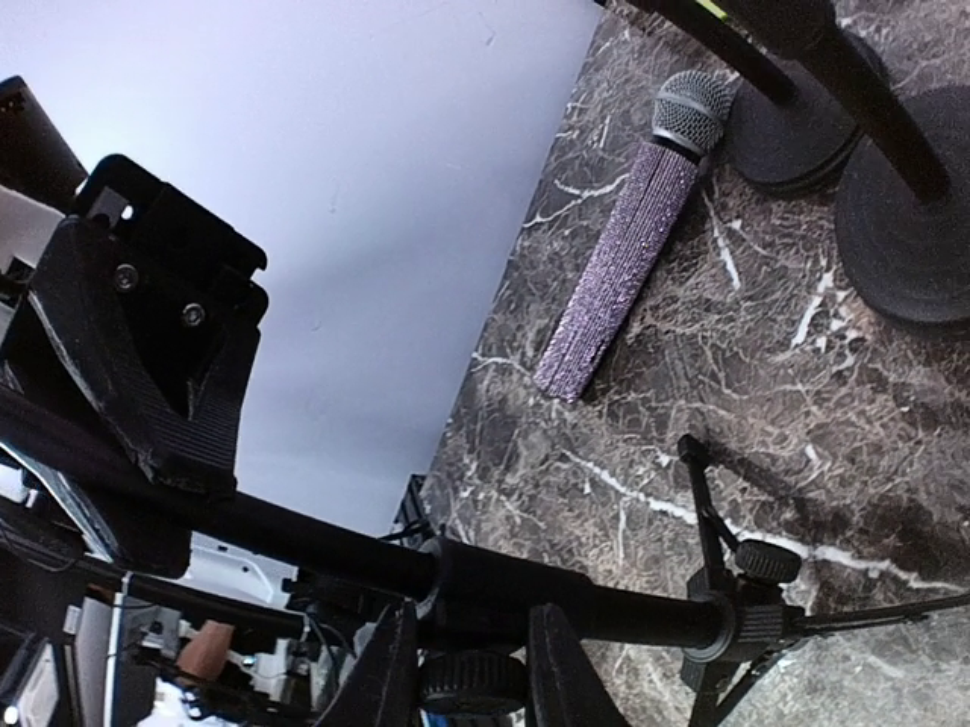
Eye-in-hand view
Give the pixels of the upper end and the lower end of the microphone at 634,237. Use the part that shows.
708,75 and 553,396
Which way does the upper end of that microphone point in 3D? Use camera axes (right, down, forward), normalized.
x=0.38, y=-0.83, z=-0.40
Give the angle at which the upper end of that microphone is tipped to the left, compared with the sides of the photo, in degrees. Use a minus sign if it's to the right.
-26
